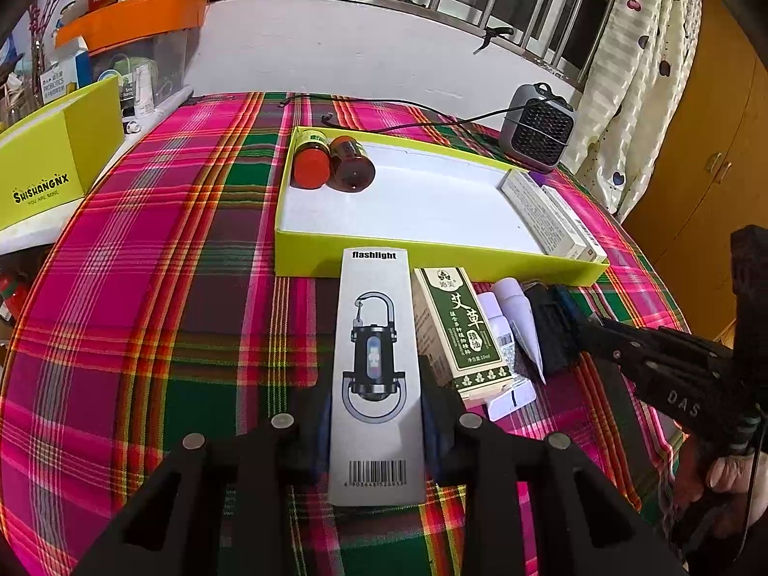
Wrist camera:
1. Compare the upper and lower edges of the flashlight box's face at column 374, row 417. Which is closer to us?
the lower edge
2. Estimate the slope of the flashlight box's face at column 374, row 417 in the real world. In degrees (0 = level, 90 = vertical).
11 deg
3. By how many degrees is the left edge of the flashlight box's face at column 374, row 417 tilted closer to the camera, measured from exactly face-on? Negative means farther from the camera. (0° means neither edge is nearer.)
2
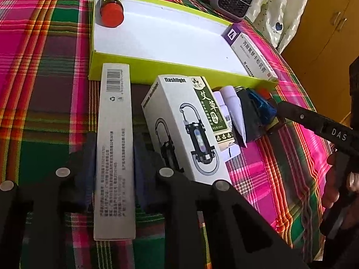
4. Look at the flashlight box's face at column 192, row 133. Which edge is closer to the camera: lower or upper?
the lower edge
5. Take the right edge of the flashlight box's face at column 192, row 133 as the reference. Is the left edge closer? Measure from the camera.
yes
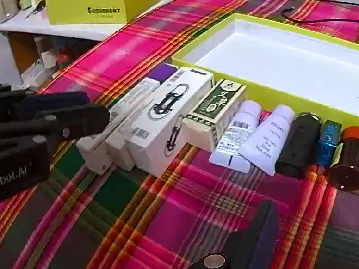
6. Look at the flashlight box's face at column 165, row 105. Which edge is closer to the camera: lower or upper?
the lower edge
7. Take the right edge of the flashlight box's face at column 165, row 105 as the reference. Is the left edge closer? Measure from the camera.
no
